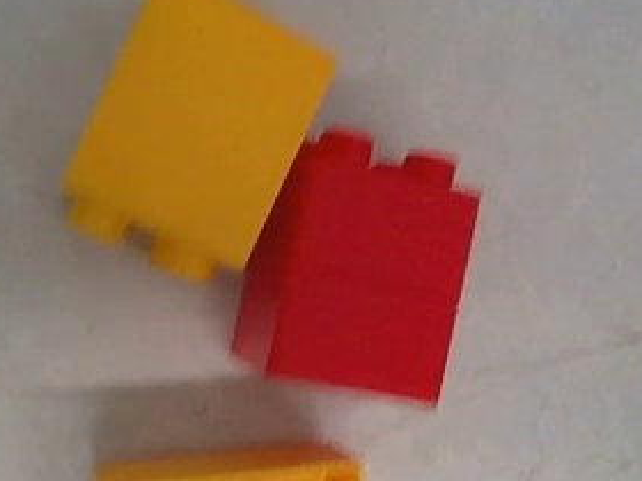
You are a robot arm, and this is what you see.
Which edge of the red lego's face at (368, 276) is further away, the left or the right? The right edge
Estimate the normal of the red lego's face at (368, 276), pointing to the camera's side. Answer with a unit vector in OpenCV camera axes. [0.29, -0.01, -0.96]
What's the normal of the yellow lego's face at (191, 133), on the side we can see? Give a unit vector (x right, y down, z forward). [0.29, -0.01, -0.96]
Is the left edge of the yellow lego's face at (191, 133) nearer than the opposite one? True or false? True
